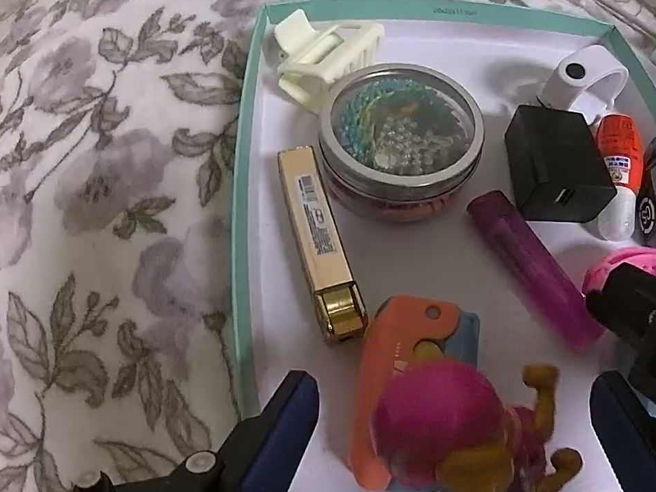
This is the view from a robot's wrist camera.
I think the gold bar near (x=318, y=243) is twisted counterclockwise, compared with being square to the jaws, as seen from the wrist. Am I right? Yes.
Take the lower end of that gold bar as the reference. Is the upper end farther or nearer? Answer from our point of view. Farther.
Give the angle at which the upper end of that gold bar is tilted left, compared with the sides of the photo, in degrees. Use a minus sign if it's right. 18
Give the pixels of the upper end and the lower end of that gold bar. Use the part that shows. (x=290, y=148) and (x=351, y=337)
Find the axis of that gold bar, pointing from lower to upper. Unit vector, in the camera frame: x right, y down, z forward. [-0.30, -0.87, 0.39]
